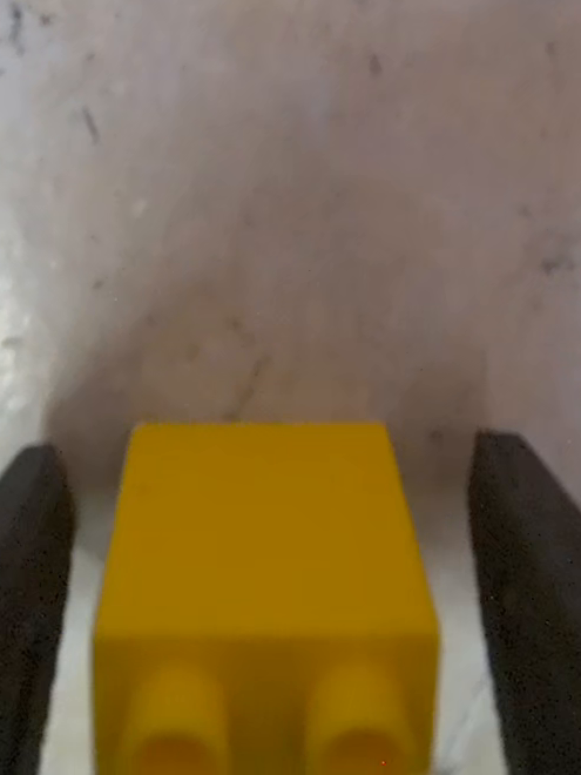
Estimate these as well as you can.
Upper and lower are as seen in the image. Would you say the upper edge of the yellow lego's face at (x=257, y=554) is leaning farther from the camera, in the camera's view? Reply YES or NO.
YES

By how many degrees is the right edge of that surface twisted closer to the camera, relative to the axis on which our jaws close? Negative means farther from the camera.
-1

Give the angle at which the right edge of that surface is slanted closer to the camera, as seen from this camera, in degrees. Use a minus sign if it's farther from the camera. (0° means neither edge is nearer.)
-2

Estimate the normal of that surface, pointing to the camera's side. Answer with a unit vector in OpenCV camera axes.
x=0.04, y=-0.85, z=-0.52

